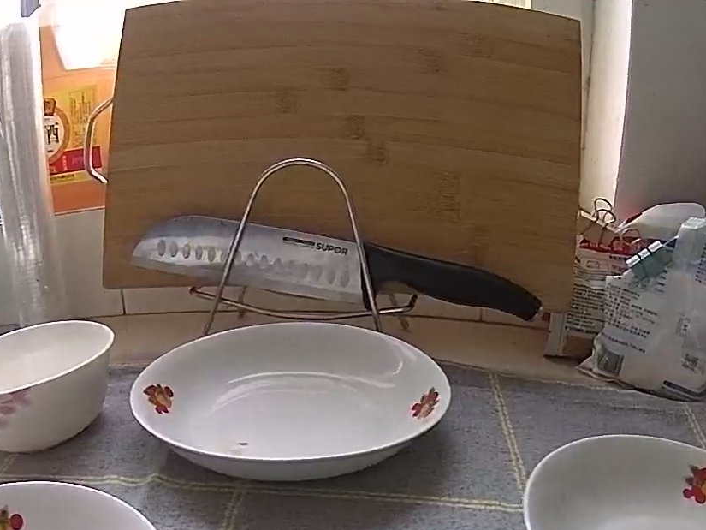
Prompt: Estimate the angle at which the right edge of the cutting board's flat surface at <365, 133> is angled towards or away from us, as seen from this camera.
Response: towards by 2°

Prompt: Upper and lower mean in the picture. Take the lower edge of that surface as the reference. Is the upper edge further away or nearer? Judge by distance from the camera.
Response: further away

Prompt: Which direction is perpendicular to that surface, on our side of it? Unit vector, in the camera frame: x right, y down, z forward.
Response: [-0.05, -0.08, -1.00]

